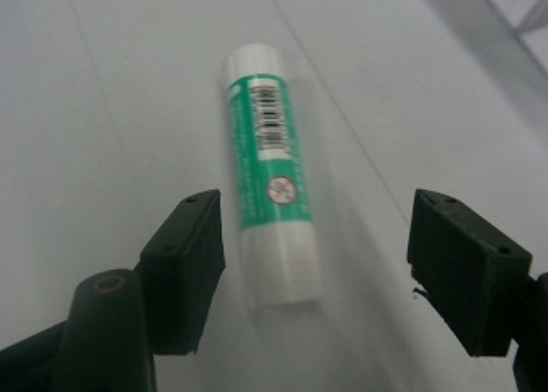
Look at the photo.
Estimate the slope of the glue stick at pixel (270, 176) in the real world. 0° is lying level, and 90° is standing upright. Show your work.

Ends: upper (254, 45); lower (285, 303)
Axis, lower to upper (right, down, forward): x=-0.12, y=-0.95, z=0.29
Up: x=-0.08, y=-0.29, z=-0.95
Result: 0 degrees

